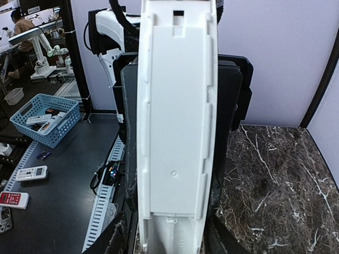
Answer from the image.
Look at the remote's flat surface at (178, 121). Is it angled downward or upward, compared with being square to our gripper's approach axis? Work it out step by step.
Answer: Normal (right, down, forward): x=-0.01, y=0.10, z=-0.99
Fingers: x=-0.02, y=-0.43, z=0.90
Result: upward
